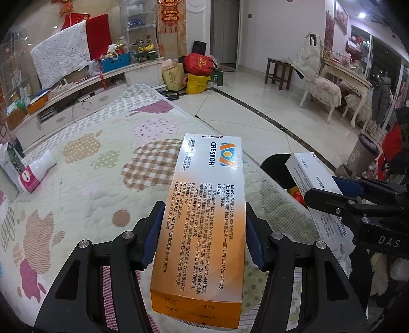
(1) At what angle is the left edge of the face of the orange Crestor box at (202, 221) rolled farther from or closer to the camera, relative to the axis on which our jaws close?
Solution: Farther by 3 deg.
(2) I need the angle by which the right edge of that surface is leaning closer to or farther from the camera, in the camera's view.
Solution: Closer by 2 deg.
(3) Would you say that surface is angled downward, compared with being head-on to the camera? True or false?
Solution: False.
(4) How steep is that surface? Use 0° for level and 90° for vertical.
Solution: 5 deg.
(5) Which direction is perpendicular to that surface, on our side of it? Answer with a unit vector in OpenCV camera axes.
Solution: (-0.03, -0.63, -0.78)
